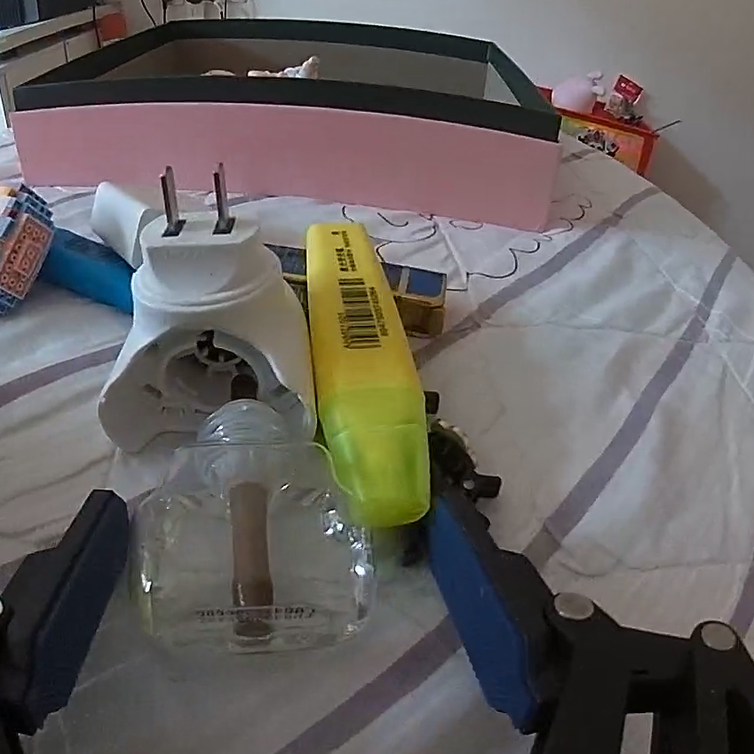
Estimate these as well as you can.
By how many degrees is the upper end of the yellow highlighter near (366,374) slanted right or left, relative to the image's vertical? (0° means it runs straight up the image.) Left by 11 degrees
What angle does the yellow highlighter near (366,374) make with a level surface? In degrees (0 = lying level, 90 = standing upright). 4 degrees
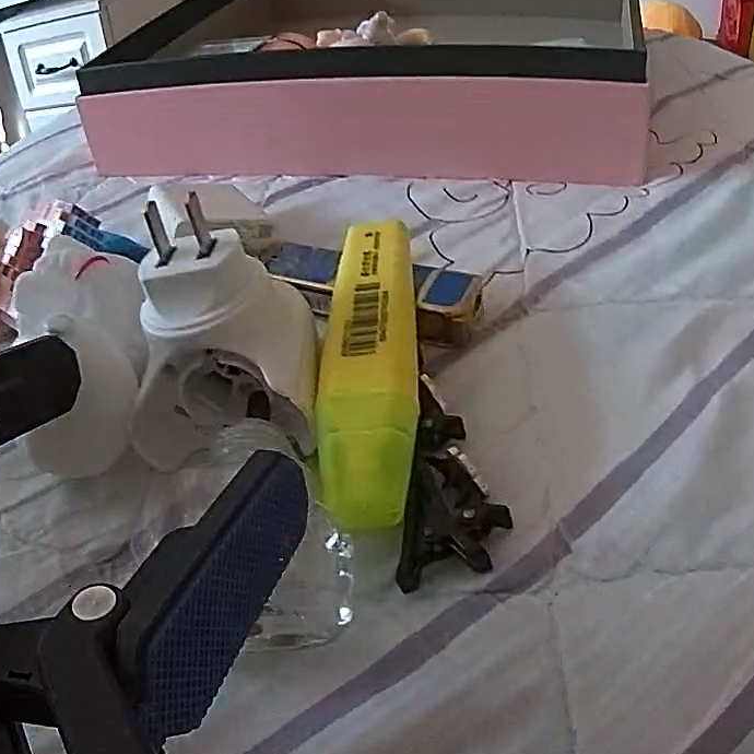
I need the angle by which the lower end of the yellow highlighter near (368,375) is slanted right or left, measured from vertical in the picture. Left by 3 degrees
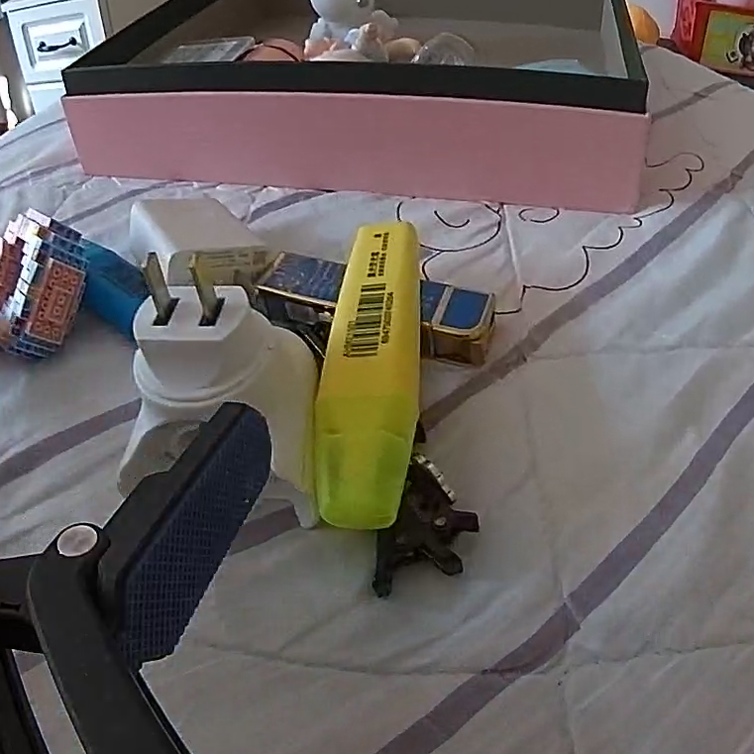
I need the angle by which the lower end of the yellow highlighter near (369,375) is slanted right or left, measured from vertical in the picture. Left by 7 degrees
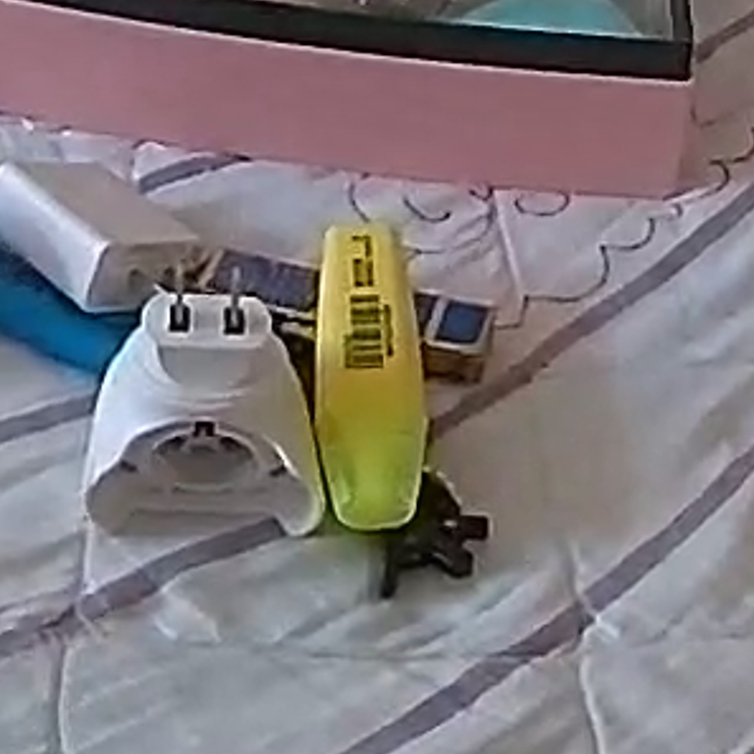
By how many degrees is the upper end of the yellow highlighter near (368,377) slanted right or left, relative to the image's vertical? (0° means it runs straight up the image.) Left by 4 degrees
